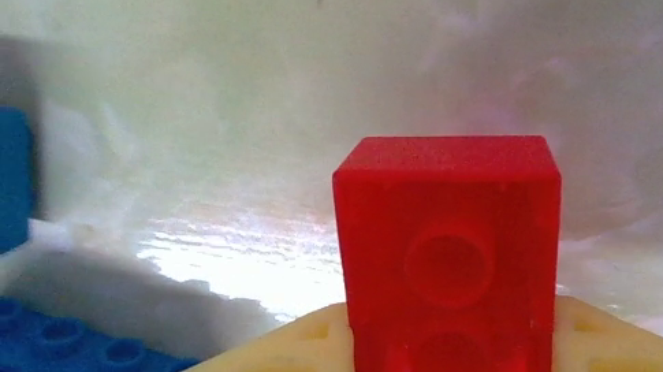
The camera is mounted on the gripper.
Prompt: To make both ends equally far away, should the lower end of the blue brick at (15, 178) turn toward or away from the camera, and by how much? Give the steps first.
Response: Ends: lower (15, 251); upper (16, 107)
Axis, upper to lower (right, down, forward): [-0.06, 0.97, 0.24]
Result: Turn it 13° toward the camera.

